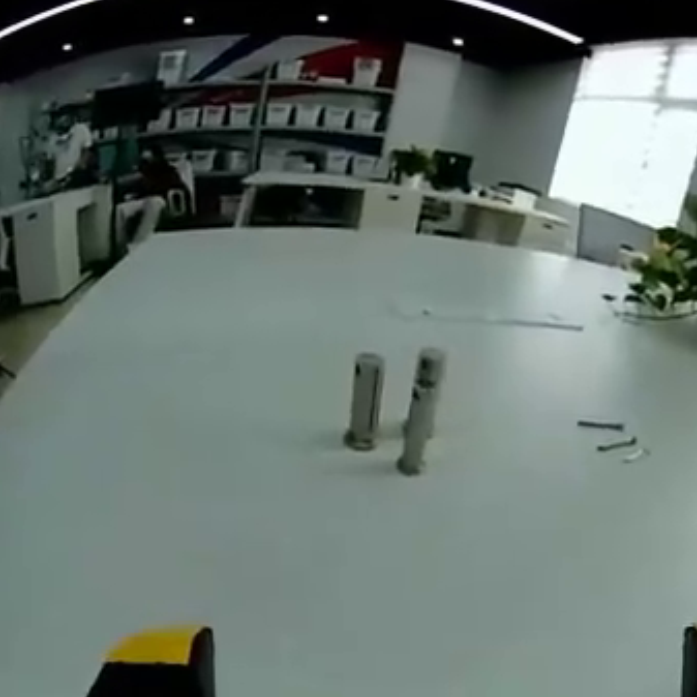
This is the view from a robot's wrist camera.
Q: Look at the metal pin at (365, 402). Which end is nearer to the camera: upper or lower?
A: the upper end
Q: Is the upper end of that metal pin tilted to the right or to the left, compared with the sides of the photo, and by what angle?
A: 5 deg to the right
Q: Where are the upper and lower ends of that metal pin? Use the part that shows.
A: (370, 354) and (361, 450)
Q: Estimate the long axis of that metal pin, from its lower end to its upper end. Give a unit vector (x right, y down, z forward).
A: (0.07, -0.92, -0.40)
